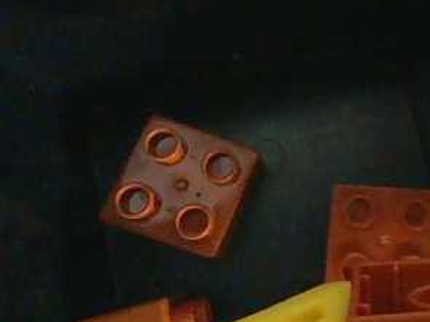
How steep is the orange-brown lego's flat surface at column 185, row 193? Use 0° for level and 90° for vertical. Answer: 6 degrees
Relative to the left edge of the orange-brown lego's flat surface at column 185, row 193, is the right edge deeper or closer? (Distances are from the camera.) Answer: closer
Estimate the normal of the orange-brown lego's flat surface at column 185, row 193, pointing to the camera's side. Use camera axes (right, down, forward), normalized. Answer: [-0.10, -0.10, -0.99]
